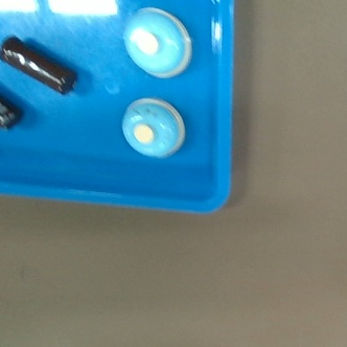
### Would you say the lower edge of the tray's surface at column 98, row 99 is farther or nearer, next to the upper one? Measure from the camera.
Farther.

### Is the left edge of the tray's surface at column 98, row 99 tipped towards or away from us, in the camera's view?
Away.

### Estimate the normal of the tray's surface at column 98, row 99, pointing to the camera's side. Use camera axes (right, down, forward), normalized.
[-0.31, 0.27, -0.91]

